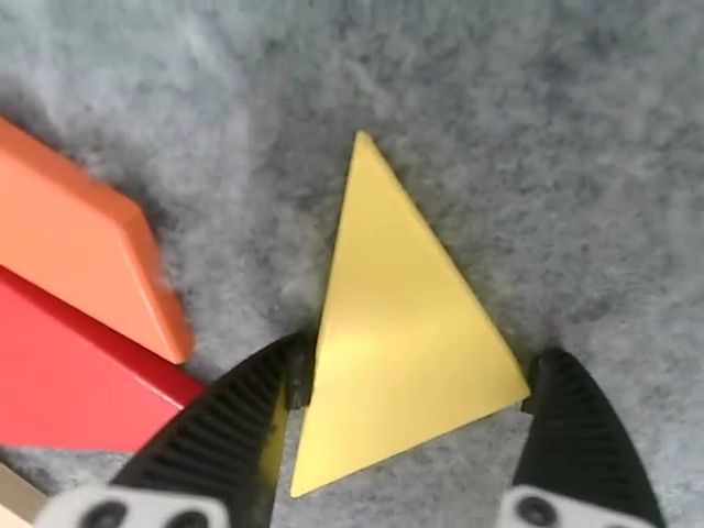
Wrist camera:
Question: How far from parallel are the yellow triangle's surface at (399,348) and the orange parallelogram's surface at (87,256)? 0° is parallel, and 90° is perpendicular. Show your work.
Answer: Normal (right, down, forward): (-0.06, 0.48, -0.87)
Other normal: (-0.13, 0.54, -0.83)
Result: 6°

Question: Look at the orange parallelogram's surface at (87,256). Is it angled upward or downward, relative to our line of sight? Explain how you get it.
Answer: Normal (right, down, forward): (-0.13, 0.54, -0.83)
Result: Down

